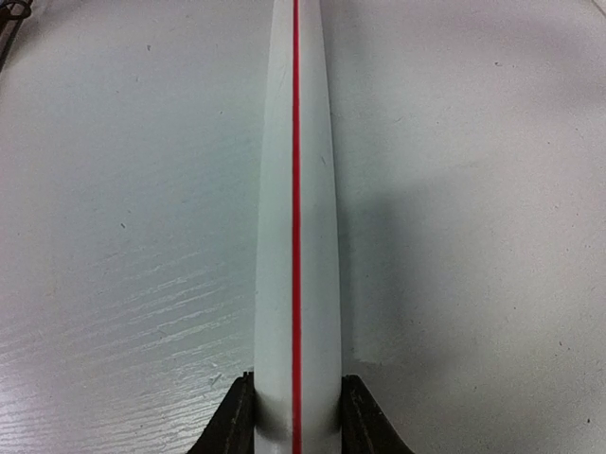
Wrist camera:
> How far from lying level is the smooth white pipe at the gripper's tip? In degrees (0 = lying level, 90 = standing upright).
1°.
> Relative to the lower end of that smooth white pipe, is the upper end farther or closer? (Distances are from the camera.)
Farther.
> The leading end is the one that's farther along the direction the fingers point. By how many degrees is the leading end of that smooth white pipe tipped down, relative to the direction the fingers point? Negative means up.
-43
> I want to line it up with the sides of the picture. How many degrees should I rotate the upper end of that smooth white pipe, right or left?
0°.
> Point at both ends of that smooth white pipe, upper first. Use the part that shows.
column 297, row 0 and column 299, row 453
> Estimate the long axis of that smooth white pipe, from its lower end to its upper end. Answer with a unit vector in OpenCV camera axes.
(-0.01, -0.93, 0.36)
